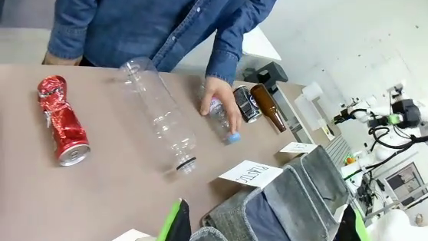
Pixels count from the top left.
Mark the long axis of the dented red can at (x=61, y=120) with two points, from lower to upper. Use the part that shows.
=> (x=79, y=162) and (x=46, y=77)
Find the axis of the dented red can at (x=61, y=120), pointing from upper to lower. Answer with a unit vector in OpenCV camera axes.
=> (0.52, 0.82, -0.21)
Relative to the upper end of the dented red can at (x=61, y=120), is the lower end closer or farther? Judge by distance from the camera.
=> Closer
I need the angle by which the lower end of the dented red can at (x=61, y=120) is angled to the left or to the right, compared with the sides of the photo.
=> 21 deg to the right
